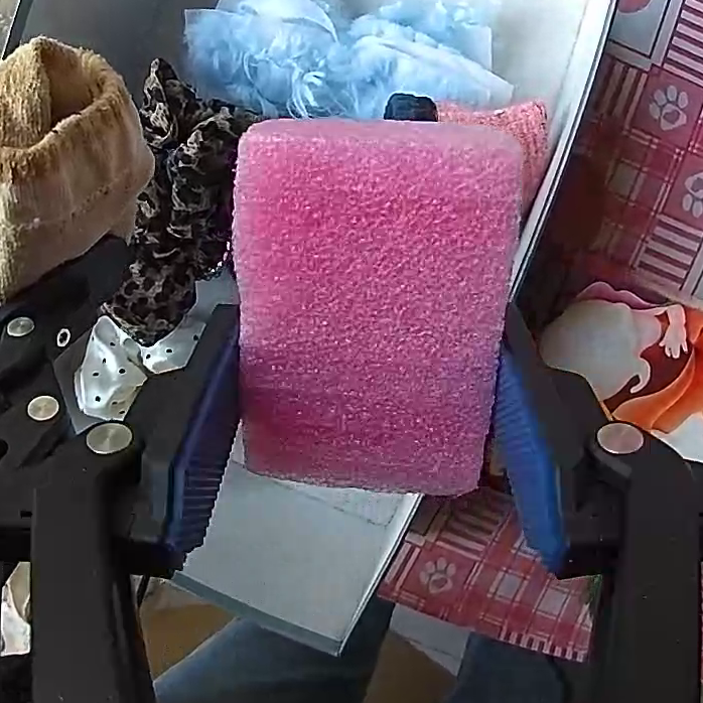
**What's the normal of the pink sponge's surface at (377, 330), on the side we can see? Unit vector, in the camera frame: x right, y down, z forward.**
(-0.12, 0.43, -0.89)

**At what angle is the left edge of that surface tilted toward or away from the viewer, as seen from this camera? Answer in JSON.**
{"direction": "away", "degrees": 5}

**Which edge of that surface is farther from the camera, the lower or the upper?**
the lower edge

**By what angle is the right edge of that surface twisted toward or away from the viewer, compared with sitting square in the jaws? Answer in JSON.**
{"direction": "toward", "degrees": 6}

